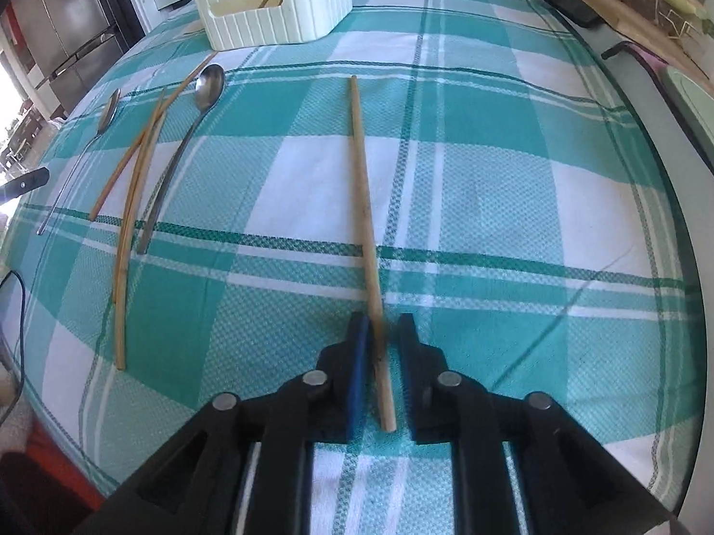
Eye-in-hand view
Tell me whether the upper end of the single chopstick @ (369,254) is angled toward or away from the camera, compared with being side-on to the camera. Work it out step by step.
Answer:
Ends: upper (352,75); lower (388,432)
Axis, lower to upper (right, down, forward): [-0.07, -0.92, 0.38]
Result: away
